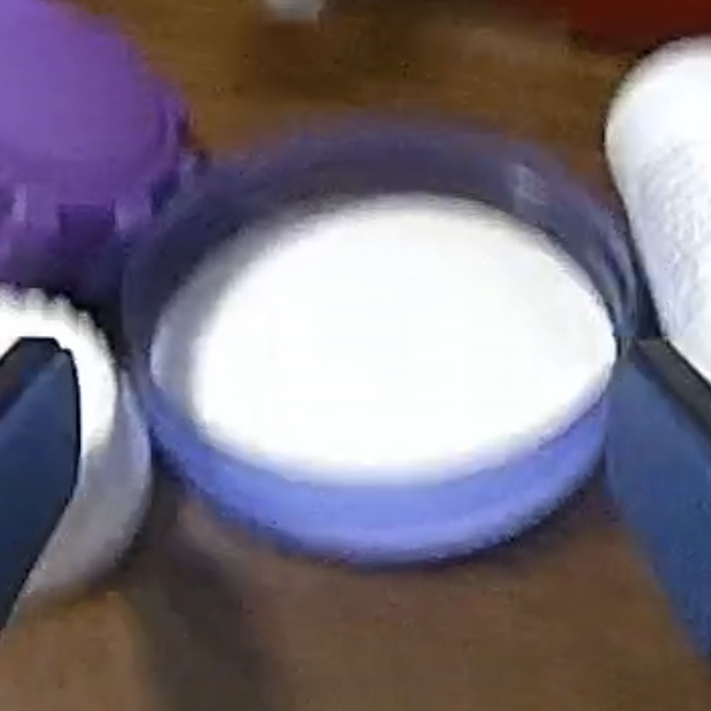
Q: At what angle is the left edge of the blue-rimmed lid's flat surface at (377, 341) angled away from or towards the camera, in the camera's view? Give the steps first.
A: Normal (right, down, forward): x=-0.07, y=-0.70, z=-0.71
Result: 5 deg away
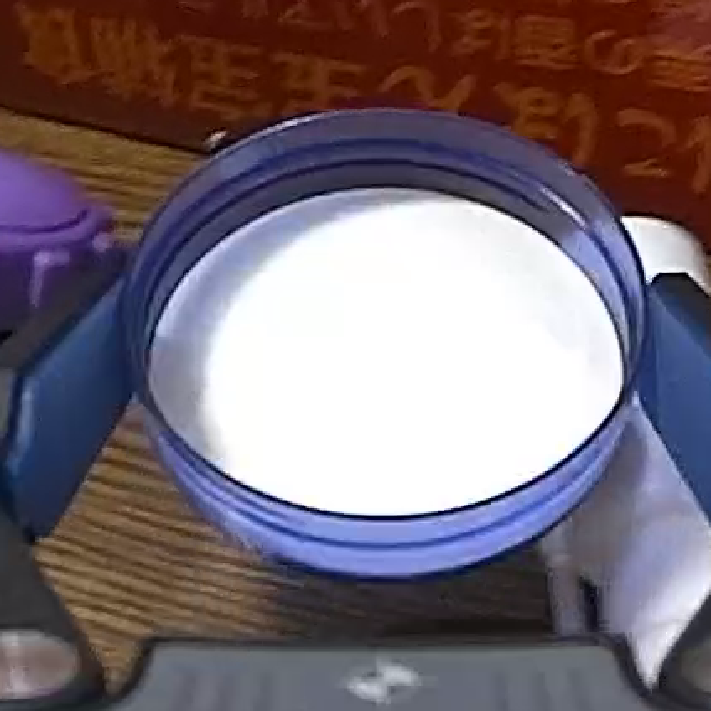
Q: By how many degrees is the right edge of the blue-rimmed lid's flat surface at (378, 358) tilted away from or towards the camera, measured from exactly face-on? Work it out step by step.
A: Normal (right, down, forward): x=0.02, y=-0.57, z=-0.82
Result: 2 deg away
